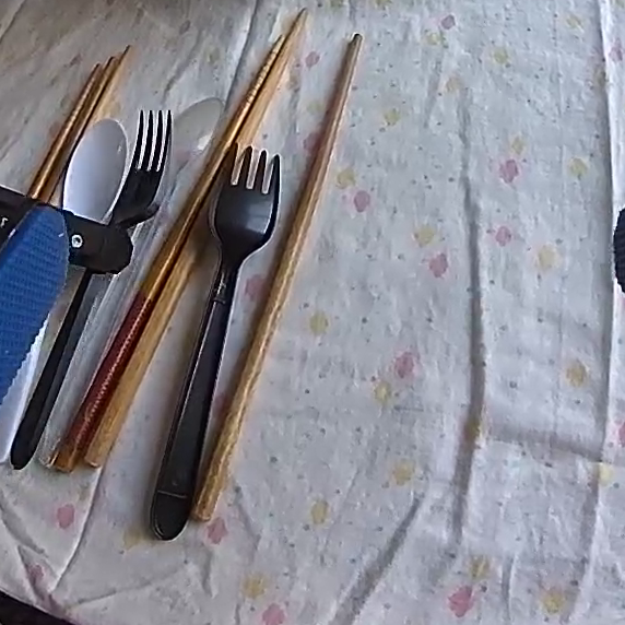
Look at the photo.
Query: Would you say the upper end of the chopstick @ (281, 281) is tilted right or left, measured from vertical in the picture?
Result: right
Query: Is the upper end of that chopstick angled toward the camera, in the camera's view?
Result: no
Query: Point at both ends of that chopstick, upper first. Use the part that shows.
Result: (361, 34) and (199, 521)
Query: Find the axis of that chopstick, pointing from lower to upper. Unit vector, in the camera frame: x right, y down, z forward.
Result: x=0.27, y=-0.92, z=0.29
